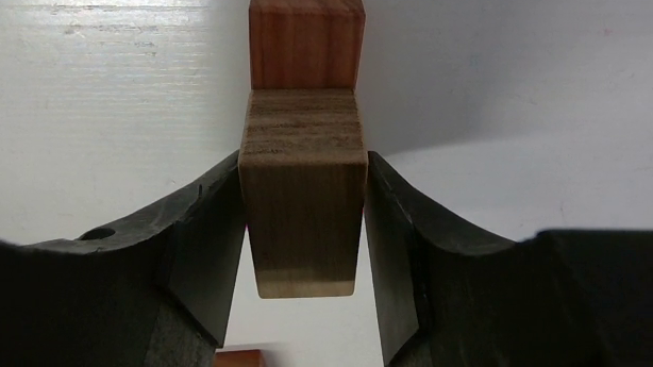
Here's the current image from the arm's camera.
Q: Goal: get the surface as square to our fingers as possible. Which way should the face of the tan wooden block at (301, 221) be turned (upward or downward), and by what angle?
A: Turn it 16° downward
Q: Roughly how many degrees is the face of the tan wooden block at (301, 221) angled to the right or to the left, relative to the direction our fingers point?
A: 4° to the right
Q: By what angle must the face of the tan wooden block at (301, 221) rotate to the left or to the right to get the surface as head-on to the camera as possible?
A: Turn it 1° to the left
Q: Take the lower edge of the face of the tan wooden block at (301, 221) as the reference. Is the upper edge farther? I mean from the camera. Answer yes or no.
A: No
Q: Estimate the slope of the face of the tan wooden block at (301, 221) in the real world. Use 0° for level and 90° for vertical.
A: 3°
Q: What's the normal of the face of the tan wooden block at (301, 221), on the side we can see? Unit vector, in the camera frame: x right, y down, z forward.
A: (0.06, 0.70, -0.71)
